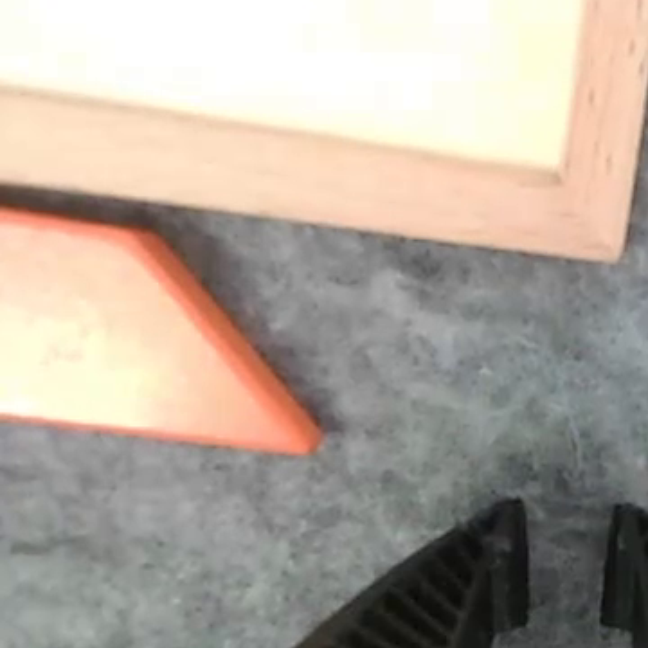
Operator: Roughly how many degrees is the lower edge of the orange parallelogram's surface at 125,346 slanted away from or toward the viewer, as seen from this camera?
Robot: 9 degrees away
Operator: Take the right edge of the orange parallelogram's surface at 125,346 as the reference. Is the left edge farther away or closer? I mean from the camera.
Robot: farther away
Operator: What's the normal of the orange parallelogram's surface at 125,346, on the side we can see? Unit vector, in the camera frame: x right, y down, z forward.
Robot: (-0.17, 0.12, -0.98)
